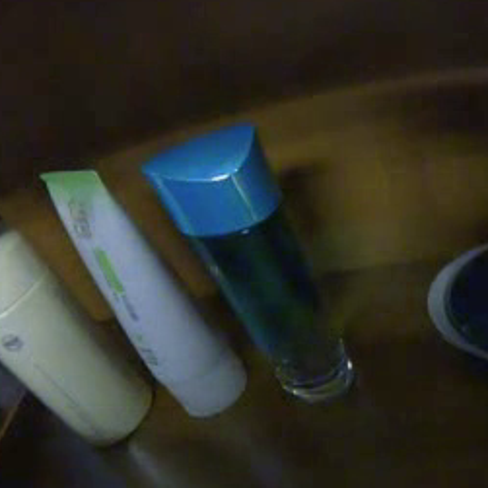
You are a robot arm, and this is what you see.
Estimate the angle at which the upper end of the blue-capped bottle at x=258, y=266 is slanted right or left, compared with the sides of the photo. 28° left.
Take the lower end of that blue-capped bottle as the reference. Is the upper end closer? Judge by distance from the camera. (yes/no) Yes.
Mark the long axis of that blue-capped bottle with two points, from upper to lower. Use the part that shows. x=193, y=138 and x=330, y=397
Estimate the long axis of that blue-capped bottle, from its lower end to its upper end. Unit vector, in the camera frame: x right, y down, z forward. (-0.37, -0.77, -0.51)
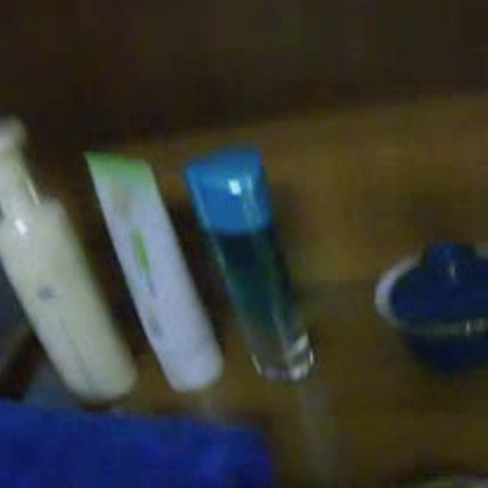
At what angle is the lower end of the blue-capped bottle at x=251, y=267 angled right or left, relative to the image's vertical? 19° right.
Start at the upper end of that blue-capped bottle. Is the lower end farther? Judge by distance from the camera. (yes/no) Yes.
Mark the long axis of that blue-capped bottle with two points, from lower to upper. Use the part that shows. x=292, y=382 and x=214, y=152
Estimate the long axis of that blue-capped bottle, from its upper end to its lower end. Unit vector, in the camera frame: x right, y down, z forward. (0.25, 0.84, 0.49)
